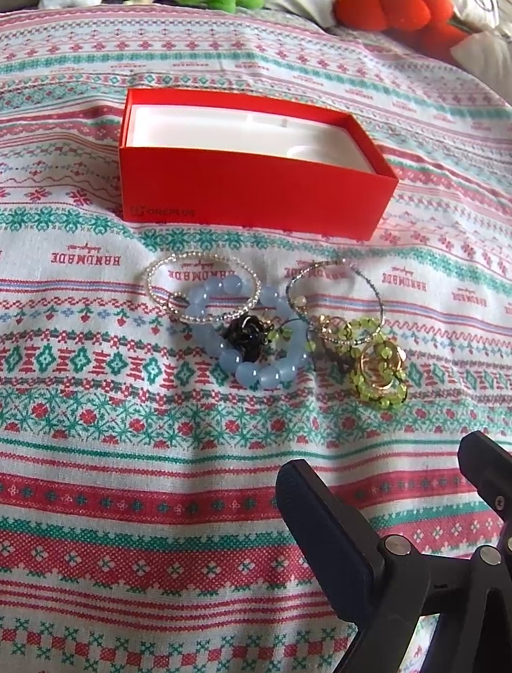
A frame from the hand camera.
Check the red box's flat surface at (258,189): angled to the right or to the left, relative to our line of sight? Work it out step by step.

Normal (right, down, forward): (0.09, 0.86, -0.51)
Result: Right

